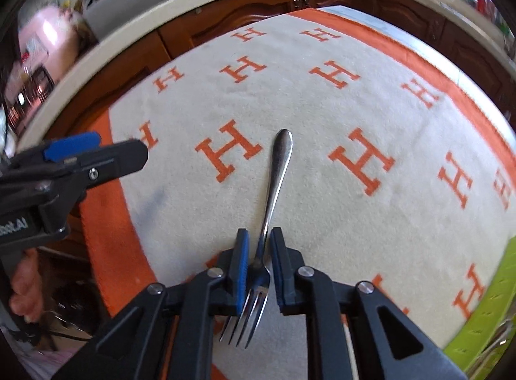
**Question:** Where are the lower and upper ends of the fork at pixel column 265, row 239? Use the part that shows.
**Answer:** column 244, row 348 and column 282, row 128

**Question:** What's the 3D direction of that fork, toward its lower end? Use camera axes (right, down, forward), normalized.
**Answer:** x=-0.18, y=0.91, z=-0.36

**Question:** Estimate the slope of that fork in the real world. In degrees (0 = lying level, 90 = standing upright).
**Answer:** 1°

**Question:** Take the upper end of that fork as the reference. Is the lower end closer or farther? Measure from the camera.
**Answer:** closer

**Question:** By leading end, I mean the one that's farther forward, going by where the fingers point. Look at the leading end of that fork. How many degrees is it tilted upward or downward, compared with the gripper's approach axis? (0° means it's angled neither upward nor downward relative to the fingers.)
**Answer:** 51° upward

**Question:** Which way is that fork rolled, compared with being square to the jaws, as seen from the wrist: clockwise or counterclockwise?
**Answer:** clockwise

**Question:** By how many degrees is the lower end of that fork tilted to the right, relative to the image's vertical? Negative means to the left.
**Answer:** -10

